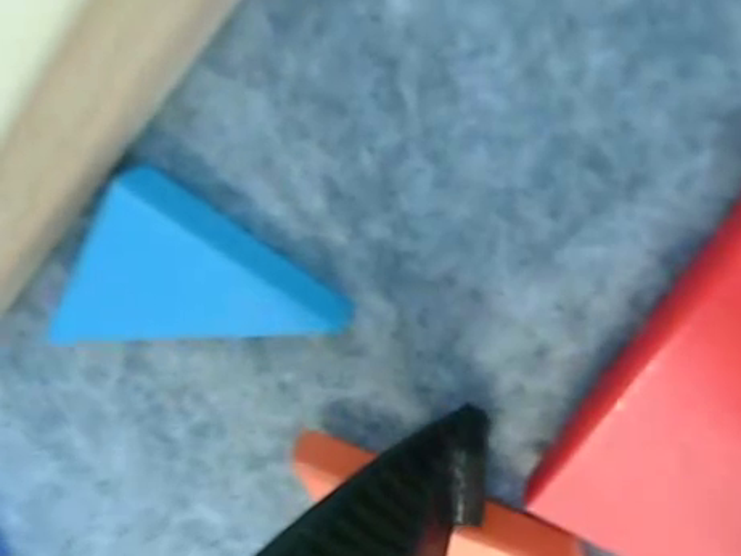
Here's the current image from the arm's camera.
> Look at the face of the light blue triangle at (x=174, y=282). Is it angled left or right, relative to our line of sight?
Left
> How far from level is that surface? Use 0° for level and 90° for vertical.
2°
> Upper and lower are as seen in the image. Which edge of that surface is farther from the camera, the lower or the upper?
Lower
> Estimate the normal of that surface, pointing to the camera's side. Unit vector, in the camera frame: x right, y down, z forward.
(-0.31, 0.51, -0.81)
